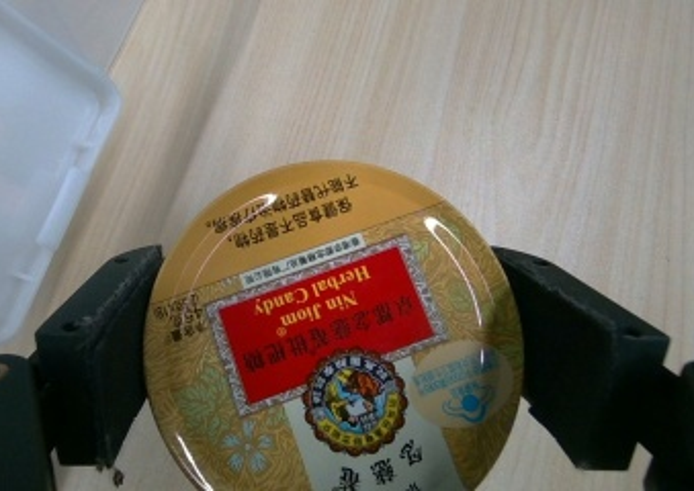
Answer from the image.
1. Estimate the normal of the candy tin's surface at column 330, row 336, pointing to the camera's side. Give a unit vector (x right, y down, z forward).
(0.15, -0.15, -0.98)
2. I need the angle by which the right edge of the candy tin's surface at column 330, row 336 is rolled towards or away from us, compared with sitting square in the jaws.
1 degree away from us.
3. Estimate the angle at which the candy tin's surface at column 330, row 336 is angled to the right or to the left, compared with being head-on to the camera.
6 degrees to the right.
